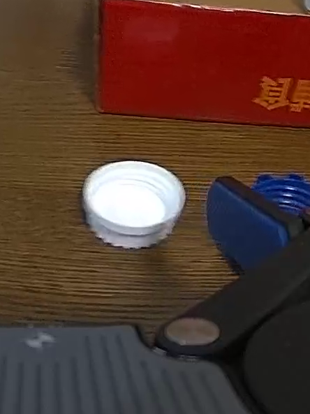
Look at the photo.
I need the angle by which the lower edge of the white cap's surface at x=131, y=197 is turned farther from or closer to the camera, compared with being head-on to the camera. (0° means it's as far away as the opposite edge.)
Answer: 46 deg closer to the camera
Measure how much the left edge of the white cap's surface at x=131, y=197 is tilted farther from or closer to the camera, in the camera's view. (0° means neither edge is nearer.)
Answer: 7 deg closer to the camera
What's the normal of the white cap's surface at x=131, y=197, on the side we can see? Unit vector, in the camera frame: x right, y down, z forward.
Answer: [0.12, -0.70, -0.70]
